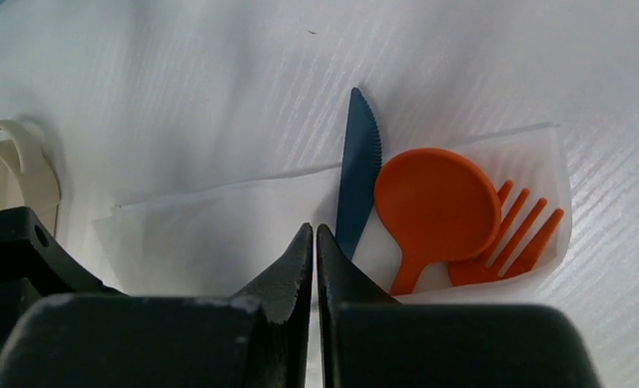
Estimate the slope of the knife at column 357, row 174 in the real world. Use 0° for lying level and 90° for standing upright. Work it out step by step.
Ends: upper column 367, row 89; lower column 348, row 258
Axis, lower to upper (right, down, forward): [0.07, -0.95, -0.32]
Up: [-0.36, 0.29, -0.88]
Result: 1 degree.
